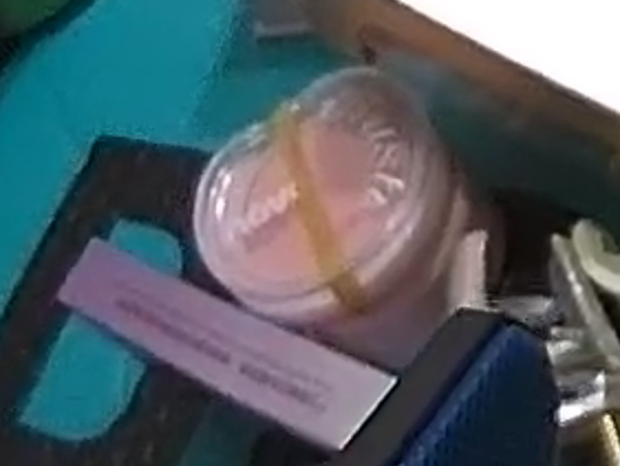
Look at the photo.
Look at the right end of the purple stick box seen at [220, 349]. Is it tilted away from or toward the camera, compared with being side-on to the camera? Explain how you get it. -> Ends: right [375, 429]; left [70, 261]
Axis, left to right (right, down, forward): (0.67, 0.25, -0.70)
Result: Toward the camera
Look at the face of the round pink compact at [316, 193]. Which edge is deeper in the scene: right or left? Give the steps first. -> Normal (right, down, forward): (-0.50, -0.52, -0.70)
Result: The left edge
